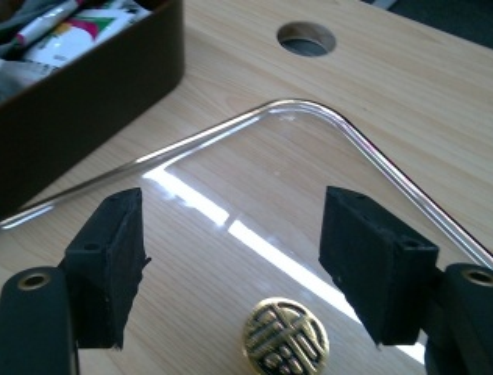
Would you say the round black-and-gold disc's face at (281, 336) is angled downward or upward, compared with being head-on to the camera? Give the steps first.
Normal (right, down, forward): (0.11, -0.58, -0.80)
Result: upward
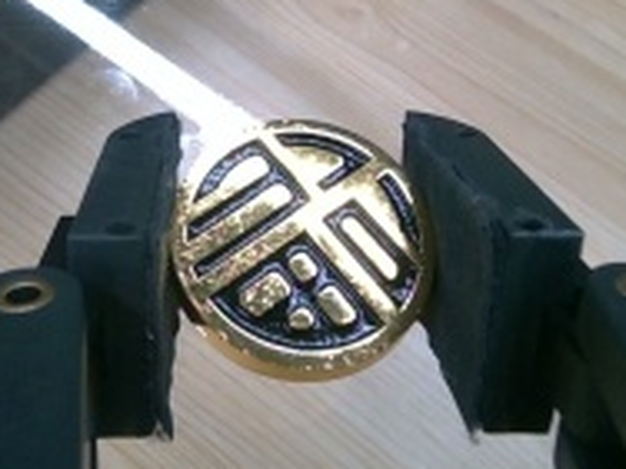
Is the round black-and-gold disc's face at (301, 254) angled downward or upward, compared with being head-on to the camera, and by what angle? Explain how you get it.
Normal (right, down, forward): (0.16, -0.31, -0.94)
Result: upward by 16 degrees
